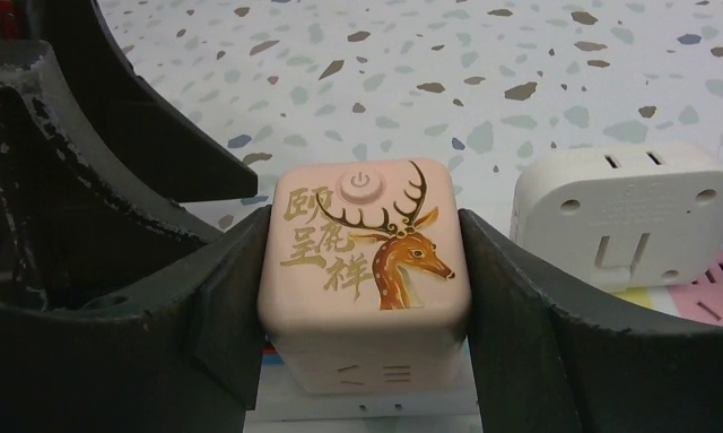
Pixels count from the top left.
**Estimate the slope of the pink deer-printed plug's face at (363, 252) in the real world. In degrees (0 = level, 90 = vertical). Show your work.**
Normal (right, down, forward): [-0.06, -0.51, -0.86]
Up: [-0.14, -0.54, -0.83]
Result: 5°.

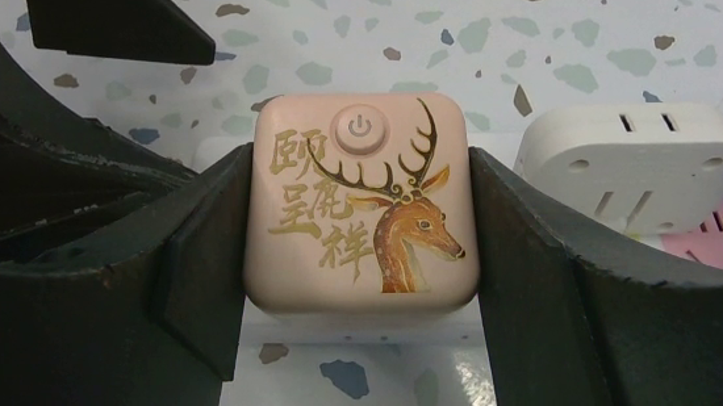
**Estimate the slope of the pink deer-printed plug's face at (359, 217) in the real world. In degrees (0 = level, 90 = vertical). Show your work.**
Normal (right, down, forward): [-0.02, -0.28, -0.96]
Up: [-0.05, -0.38, -0.93]
Result: 6°.

